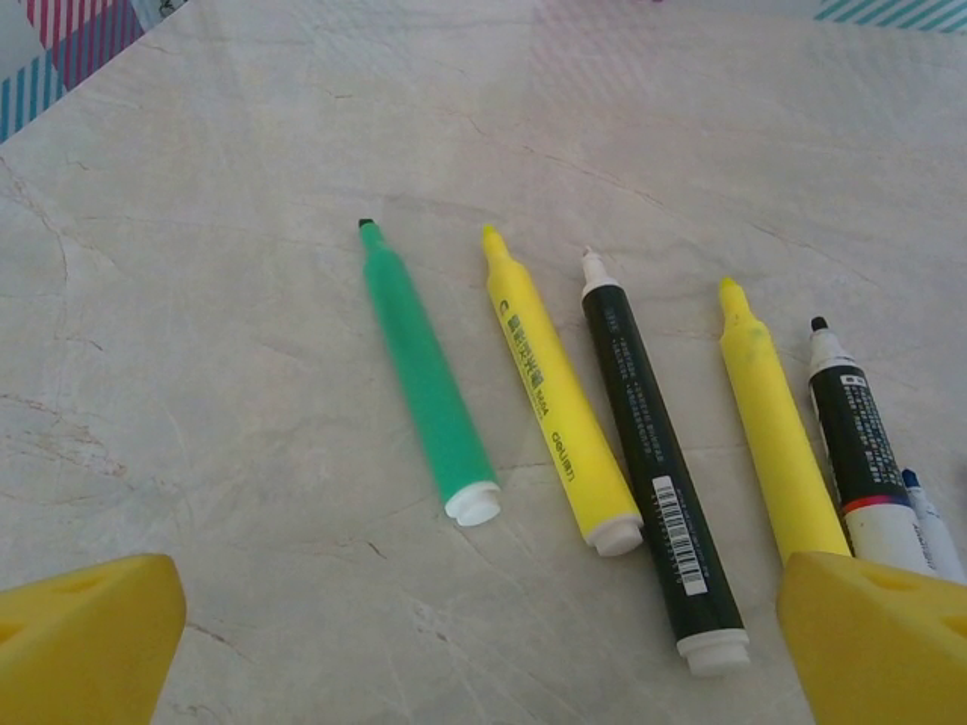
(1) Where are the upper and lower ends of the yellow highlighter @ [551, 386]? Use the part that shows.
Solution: [484, 226] and [621, 554]
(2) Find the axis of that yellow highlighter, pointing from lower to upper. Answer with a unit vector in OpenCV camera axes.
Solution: x=-0.26, y=-0.77, z=0.59
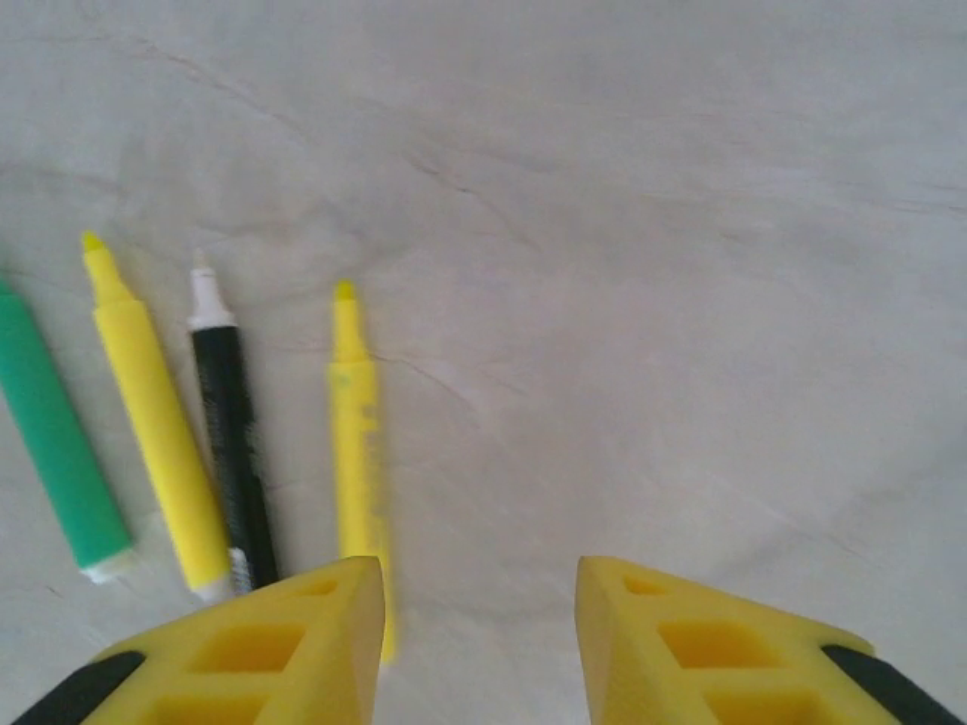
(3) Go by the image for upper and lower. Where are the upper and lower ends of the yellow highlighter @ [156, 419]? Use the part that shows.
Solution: [91, 232] and [220, 599]
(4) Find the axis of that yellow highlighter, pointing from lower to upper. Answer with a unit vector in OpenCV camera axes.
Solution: x=-0.36, y=-0.93, z=0.05
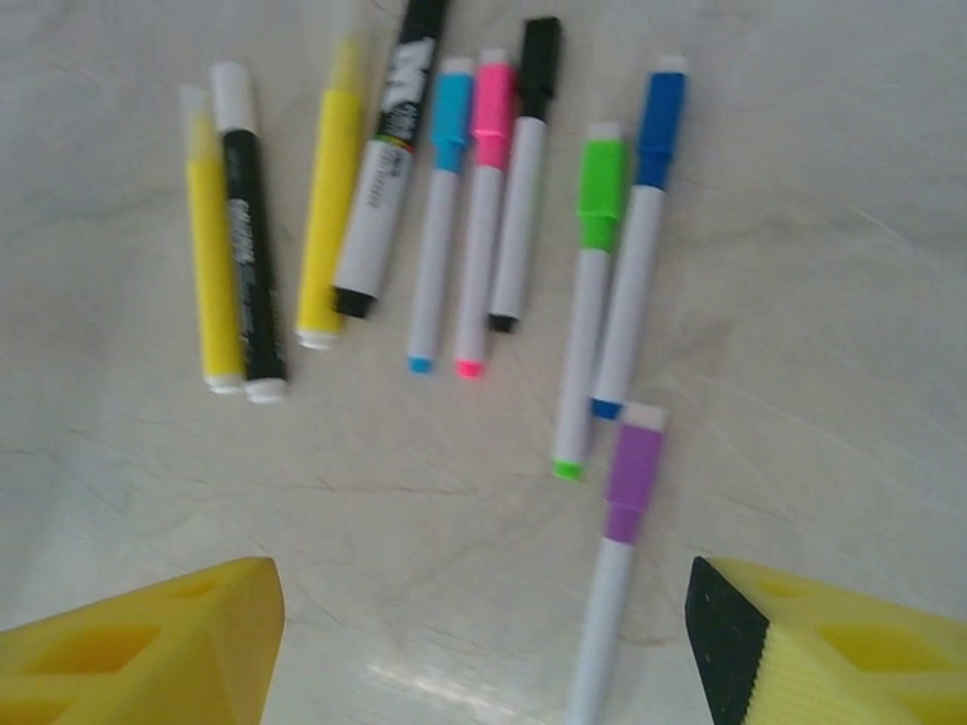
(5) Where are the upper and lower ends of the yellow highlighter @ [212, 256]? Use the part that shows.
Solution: [200, 109] and [224, 392]
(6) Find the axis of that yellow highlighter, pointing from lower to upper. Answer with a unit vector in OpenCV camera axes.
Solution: x=-0.17, y=-0.97, z=0.19
